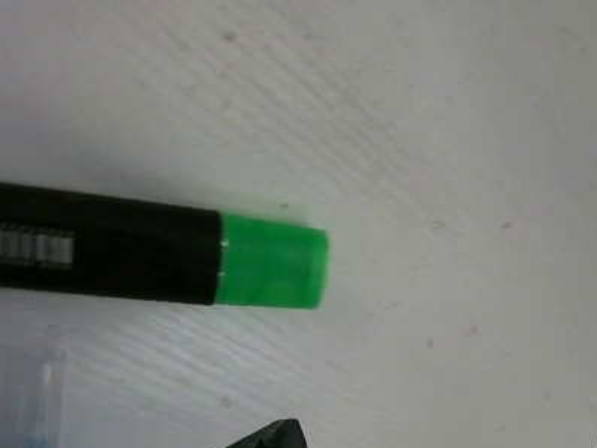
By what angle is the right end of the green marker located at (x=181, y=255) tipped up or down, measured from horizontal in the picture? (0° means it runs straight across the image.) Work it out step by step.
Ends: right (x=327, y=274); left (x=0, y=232)
Result: down by 7 deg

